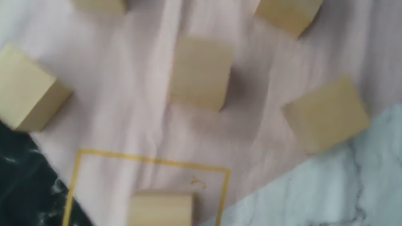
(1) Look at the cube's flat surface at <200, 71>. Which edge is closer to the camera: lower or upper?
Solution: Lower.
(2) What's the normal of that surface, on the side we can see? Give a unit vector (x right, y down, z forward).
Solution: [0.02, -0.12, -0.99]
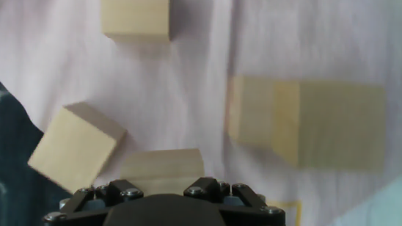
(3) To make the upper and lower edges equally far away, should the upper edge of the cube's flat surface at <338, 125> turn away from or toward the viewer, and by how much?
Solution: Turn it away from the viewer by 7 degrees.
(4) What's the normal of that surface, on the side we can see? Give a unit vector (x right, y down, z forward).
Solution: [0.06, 0.09, -0.99]
